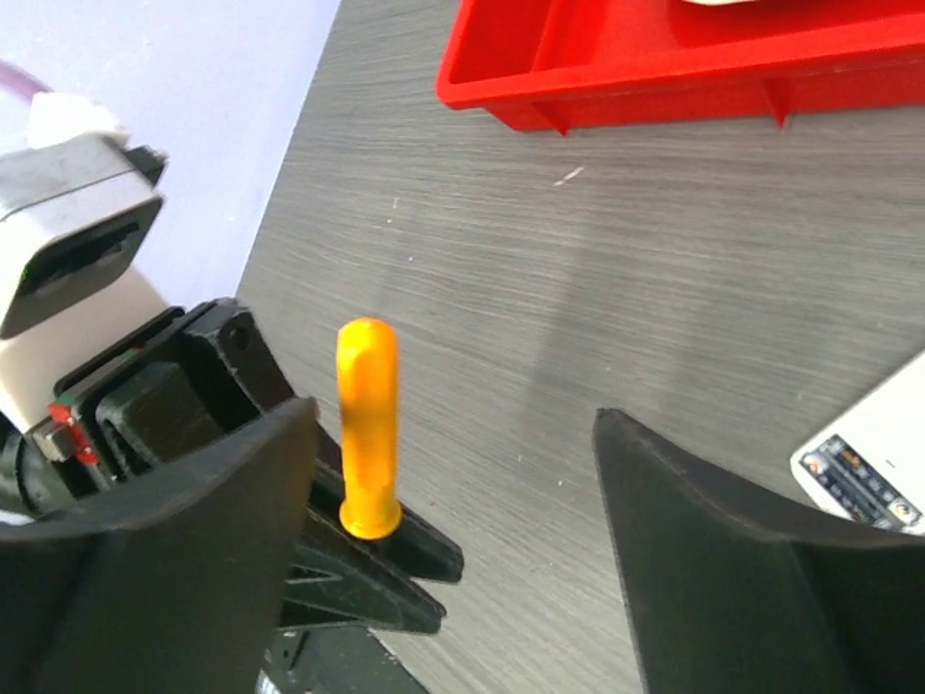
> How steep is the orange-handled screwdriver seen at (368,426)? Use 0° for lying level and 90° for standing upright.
31 degrees
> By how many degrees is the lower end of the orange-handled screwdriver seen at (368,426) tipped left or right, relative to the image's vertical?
1 degree right
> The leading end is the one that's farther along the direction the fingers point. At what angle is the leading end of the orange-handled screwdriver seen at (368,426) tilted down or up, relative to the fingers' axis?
72 degrees up
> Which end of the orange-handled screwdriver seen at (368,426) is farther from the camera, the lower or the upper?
lower
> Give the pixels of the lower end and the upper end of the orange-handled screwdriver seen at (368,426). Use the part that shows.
(370,540) and (366,318)
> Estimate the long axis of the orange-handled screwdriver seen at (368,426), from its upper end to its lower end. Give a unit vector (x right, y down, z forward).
[-0.08, 0.85, 0.53]
